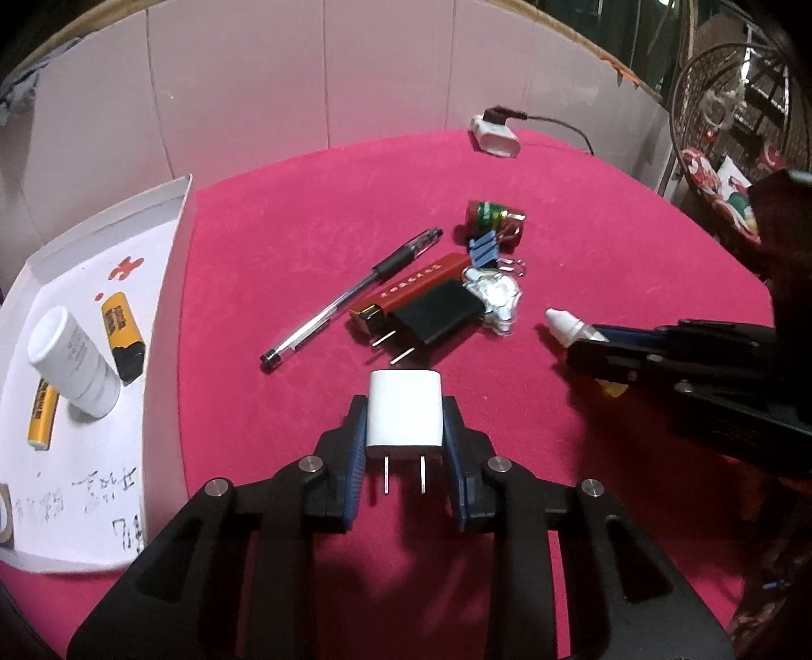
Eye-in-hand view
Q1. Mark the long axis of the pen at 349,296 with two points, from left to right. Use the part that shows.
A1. 261,369 and 440,228

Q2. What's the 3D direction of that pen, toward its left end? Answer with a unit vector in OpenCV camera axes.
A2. x=-0.62, y=0.60, z=-0.50

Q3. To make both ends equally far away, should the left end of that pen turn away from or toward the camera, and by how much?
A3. turn it 30 degrees away from the camera

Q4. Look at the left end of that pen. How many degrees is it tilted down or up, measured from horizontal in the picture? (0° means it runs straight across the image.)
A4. 38 degrees down

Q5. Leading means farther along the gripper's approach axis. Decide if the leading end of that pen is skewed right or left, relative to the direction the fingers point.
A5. right

